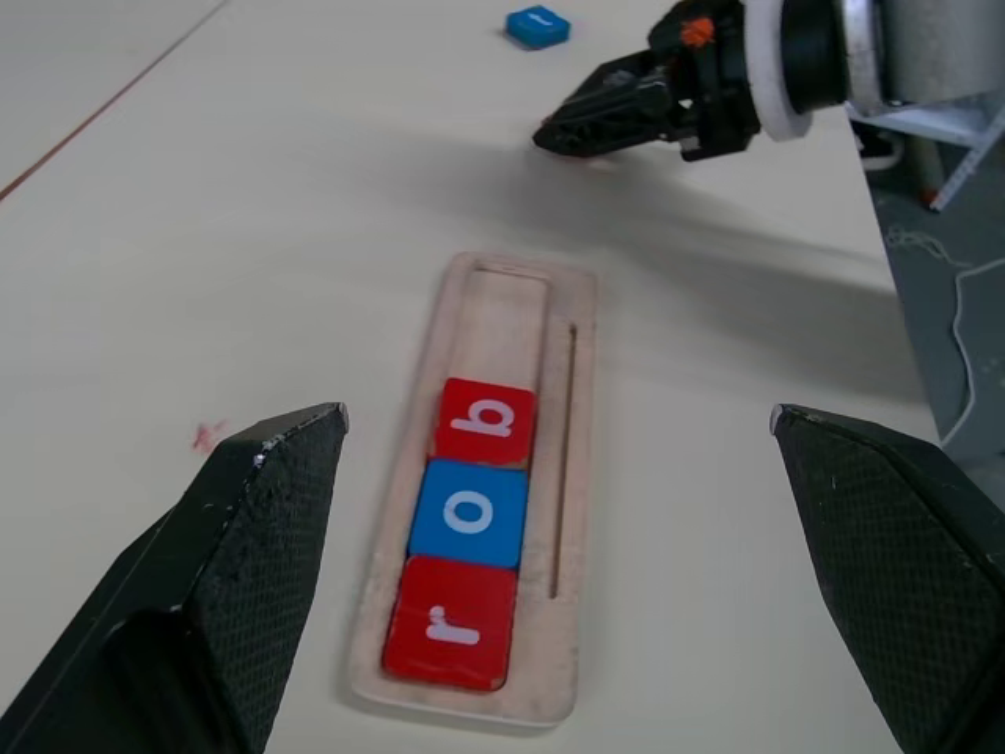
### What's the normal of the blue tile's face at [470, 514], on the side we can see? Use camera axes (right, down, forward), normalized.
[0.12, -0.60, -0.79]

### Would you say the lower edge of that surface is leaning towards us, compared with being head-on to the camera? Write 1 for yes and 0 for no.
1

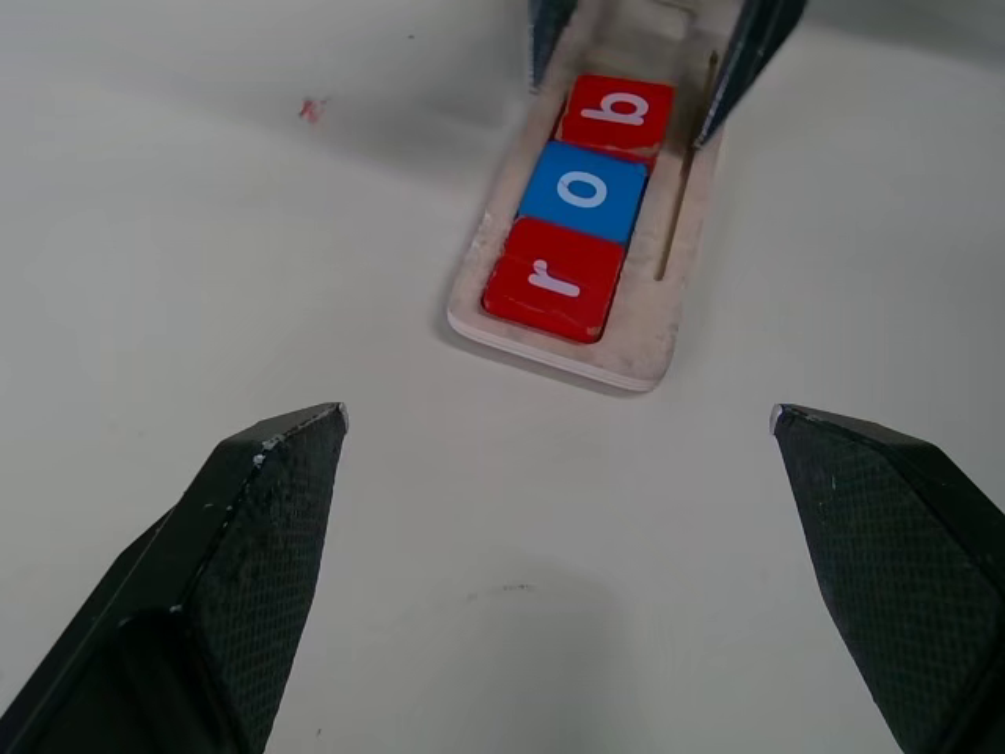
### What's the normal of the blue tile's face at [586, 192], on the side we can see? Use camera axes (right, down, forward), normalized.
[0.10, -0.45, -0.89]

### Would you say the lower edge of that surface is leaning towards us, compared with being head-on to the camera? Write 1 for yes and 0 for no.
1

